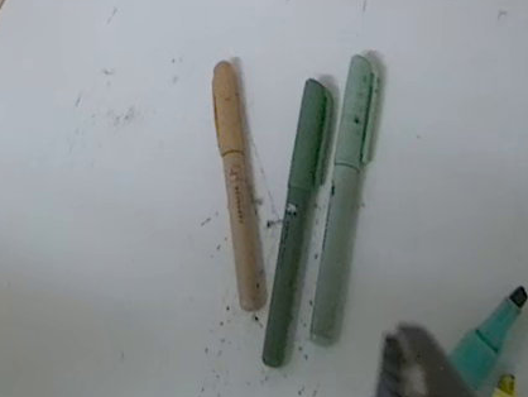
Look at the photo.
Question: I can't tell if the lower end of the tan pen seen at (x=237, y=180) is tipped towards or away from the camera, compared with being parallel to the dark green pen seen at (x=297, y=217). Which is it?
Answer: towards the camera

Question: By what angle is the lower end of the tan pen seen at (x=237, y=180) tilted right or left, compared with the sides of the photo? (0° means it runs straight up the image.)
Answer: right by 8°

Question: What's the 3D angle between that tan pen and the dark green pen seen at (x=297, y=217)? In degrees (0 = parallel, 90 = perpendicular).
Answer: 25°

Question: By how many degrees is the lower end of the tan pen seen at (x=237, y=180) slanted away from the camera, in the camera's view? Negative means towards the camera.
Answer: -27

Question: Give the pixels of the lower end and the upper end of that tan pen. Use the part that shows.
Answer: (x=255, y=310) and (x=221, y=61)

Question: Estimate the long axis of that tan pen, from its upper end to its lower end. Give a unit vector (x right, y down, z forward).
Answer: [0.14, 0.90, -0.42]

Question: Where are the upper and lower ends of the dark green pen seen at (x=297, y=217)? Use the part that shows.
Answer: (x=320, y=80) and (x=272, y=366)

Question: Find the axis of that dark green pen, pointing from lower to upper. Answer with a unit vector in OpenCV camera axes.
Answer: [0.22, -0.96, 0.19]

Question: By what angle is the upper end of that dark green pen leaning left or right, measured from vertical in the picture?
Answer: right by 10°

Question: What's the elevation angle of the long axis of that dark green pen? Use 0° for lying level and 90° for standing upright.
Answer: 2°

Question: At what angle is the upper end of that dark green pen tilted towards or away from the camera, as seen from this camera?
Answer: away from the camera by 11°

